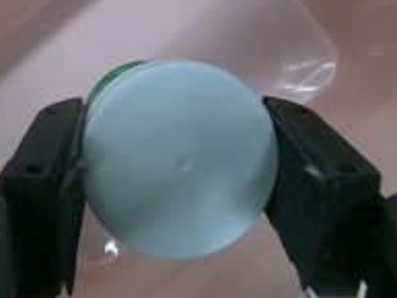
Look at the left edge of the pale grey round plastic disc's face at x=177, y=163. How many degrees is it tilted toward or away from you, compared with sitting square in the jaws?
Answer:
Toward by 3 degrees
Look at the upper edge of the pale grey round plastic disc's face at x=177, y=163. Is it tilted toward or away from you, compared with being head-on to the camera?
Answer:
Toward
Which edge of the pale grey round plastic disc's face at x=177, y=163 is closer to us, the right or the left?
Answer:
Left
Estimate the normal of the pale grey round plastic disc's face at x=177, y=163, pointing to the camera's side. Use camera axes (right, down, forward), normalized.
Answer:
[0.20, 0.17, -0.97]
